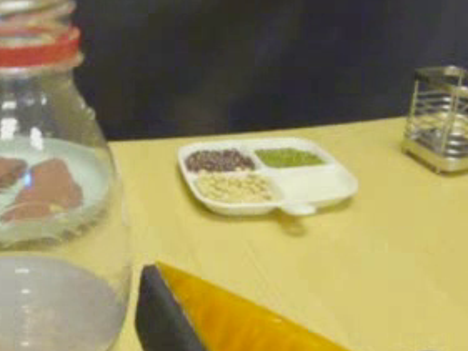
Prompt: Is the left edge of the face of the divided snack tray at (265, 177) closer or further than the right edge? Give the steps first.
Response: Normal (right, down, forward): [0.09, -0.88, -0.46]
Result: Closer

